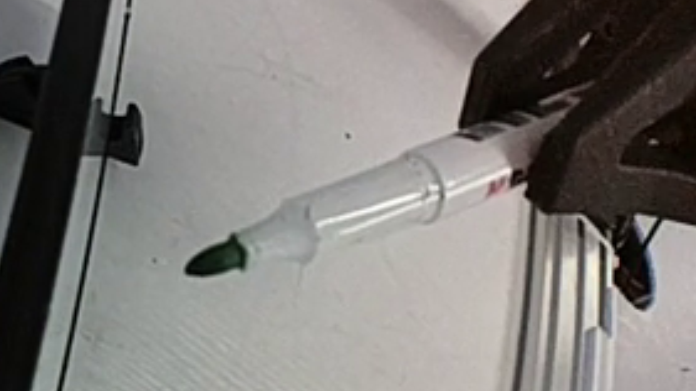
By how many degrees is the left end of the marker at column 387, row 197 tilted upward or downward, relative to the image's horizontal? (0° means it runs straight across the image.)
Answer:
Downward by 22°.
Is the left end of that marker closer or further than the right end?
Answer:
Closer.
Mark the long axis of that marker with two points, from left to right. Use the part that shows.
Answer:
column 187, row 274 and column 587, row 114
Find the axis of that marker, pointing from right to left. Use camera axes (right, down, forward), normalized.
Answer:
[-0.78, 0.29, -0.55]
